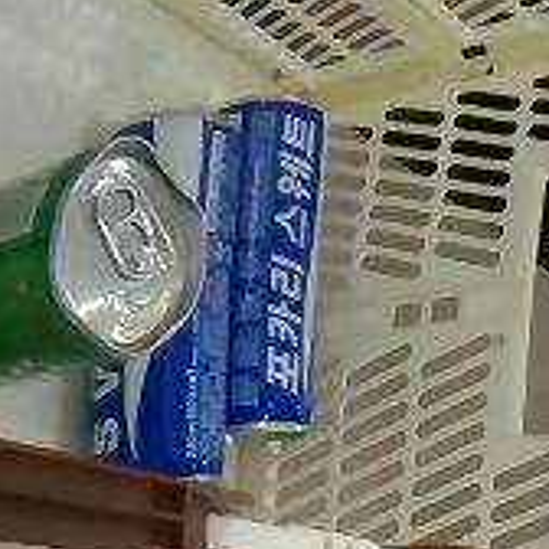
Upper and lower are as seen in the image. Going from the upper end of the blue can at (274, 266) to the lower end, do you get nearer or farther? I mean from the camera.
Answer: Nearer.
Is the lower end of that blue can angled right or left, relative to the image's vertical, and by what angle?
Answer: 3° left.
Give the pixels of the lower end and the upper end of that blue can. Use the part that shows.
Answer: (269, 435) and (289, 98)
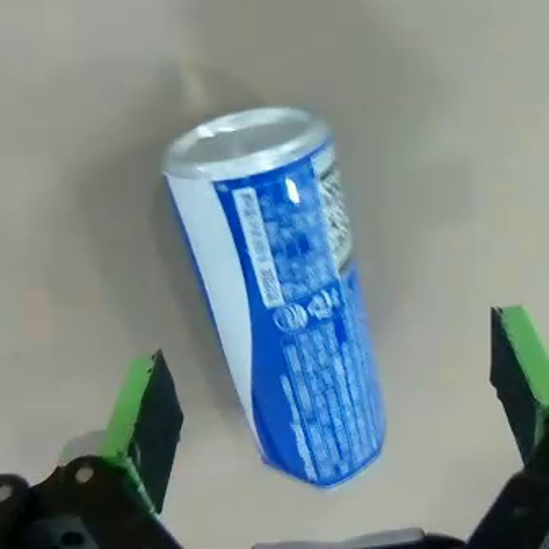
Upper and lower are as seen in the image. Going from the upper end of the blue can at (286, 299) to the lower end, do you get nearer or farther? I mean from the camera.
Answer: Farther.
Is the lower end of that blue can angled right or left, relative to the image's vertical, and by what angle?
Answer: 13° right.
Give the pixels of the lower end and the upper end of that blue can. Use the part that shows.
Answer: (331, 487) and (244, 110)
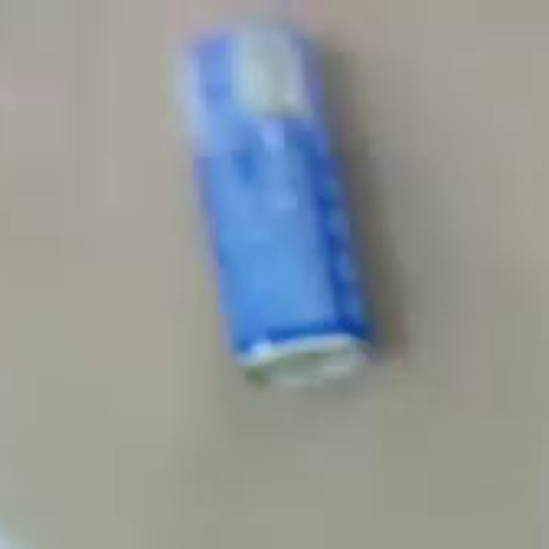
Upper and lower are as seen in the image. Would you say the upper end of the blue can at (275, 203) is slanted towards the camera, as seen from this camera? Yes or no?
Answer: No.
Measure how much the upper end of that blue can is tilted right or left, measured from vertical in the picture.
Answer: 12° left.
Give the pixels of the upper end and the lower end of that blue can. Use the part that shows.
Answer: (238, 26) and (311, 381)
